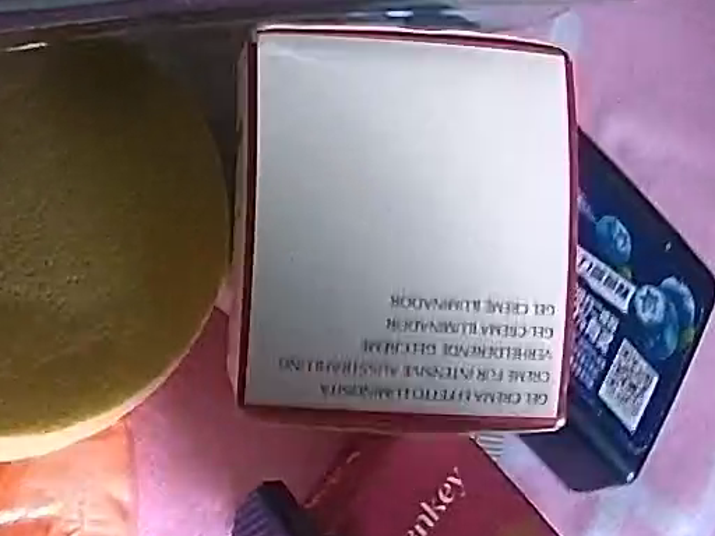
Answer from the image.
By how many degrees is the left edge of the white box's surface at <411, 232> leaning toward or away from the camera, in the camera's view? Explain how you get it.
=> Normal (right, down, forward): [0.17, -0.06, -0.98]
Result: 13 degrees toward the camera
